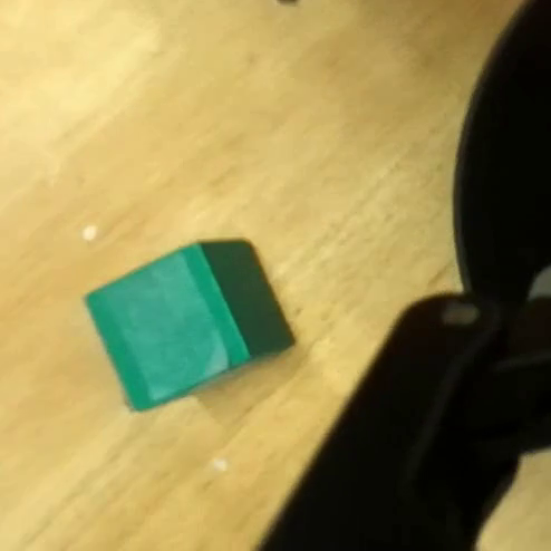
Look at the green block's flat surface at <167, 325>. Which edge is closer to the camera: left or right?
Right
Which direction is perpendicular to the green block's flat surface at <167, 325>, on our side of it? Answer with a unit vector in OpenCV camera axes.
(-0.46, 0.05, -0.89)
